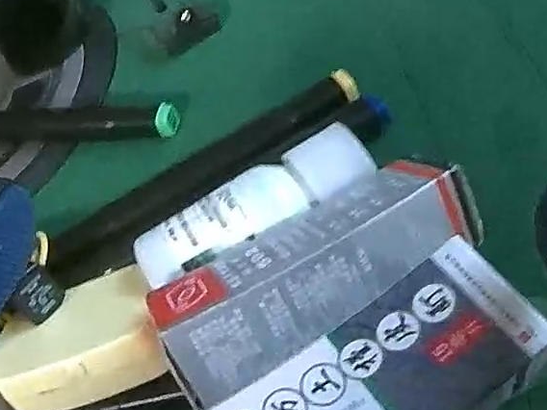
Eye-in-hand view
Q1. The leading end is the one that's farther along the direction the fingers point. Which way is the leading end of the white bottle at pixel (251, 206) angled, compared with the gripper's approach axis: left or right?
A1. Right.

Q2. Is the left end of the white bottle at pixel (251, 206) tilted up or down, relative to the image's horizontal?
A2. Down.

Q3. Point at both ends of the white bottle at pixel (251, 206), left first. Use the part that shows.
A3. (138, 265) and (363, 143)

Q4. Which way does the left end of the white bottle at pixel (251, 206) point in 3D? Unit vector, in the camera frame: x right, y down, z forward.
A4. x=-0.87, y=0.49, z=-0.01

